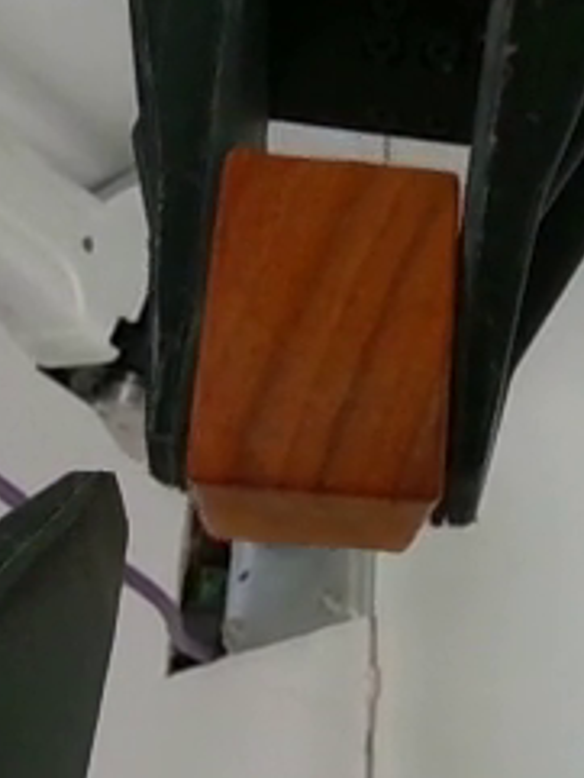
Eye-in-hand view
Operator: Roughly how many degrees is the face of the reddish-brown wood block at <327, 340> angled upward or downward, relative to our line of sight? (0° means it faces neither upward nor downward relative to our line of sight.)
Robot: up by 17 deg
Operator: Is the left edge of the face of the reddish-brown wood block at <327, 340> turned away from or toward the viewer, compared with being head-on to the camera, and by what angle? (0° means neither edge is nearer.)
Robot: 0 deg
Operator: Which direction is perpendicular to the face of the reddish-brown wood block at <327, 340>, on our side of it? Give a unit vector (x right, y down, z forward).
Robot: (-0.03, -0.25, -0.97)
